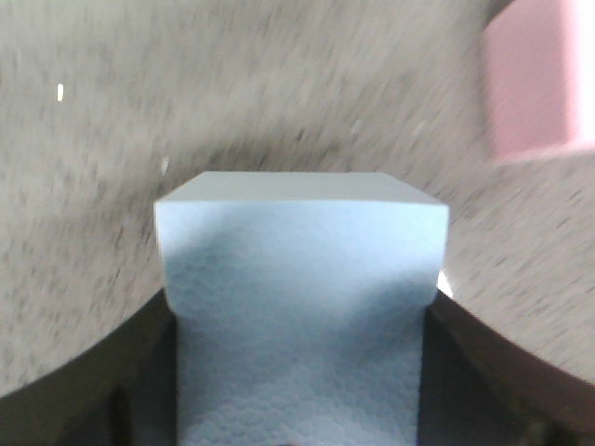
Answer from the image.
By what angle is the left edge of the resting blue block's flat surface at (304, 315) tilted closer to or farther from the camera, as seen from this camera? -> 5 deg closer
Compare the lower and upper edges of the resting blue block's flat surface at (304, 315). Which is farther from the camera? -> lower
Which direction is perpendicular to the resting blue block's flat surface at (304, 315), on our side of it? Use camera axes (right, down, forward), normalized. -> [0.06, 0.28, -0.96]
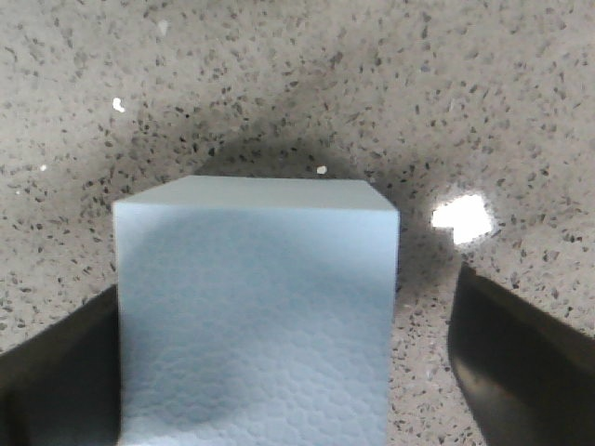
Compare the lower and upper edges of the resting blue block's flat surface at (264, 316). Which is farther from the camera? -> lower
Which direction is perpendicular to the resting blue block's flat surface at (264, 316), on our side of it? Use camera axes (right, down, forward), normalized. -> [-0.04, 0.17, -0.98]
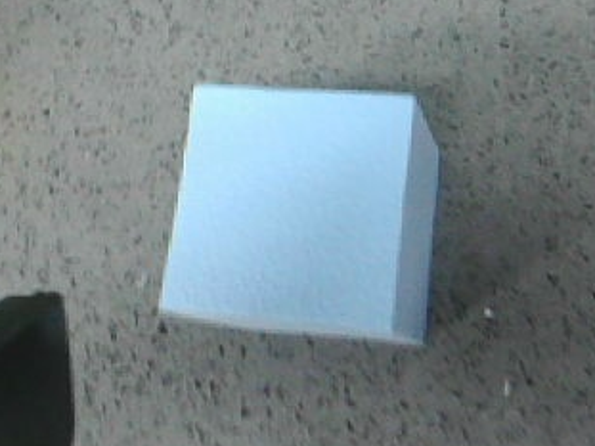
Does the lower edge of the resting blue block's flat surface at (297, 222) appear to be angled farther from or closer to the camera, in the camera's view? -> closer
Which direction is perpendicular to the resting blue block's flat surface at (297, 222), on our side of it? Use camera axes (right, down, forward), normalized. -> [-0.26, -0.19, -0.95]
